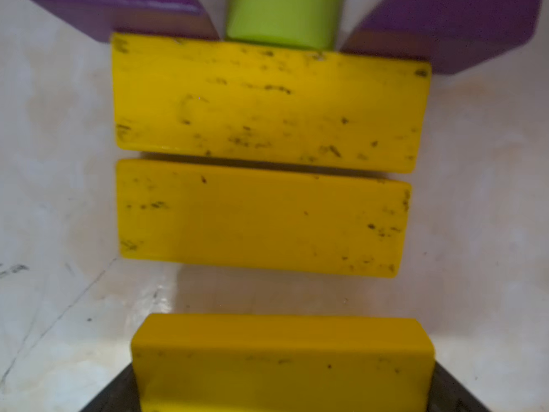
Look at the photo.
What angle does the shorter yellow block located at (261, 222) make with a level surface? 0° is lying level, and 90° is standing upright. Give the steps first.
Ends: right (407, 232); left (113, 211)
Axis, left to right (right, down, forward): [1.00, 0.07, 0.05]
Up: [0.04, 0.15, -0.99]
Result: 0°
